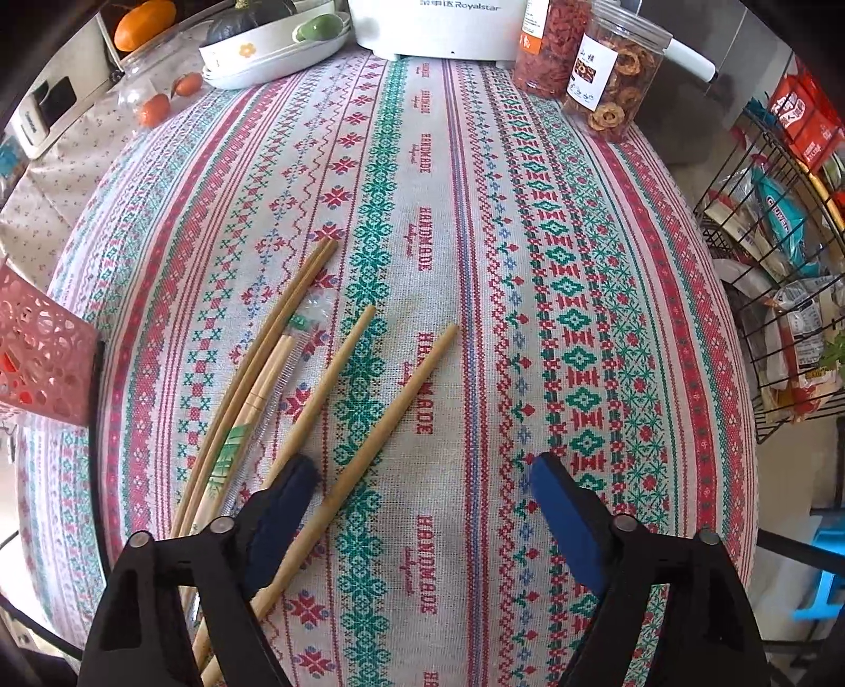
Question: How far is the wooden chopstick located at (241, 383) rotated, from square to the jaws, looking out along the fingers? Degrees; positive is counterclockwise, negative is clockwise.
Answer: -29

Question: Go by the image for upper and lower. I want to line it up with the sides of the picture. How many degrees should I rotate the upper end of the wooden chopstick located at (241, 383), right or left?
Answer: turn it left by 27 degrees

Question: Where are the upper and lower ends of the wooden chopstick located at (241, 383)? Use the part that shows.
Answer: (332, 239) and (177, 539)

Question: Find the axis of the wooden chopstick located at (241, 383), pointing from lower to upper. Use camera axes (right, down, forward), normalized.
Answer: (0.44, -0.84, 0.31)

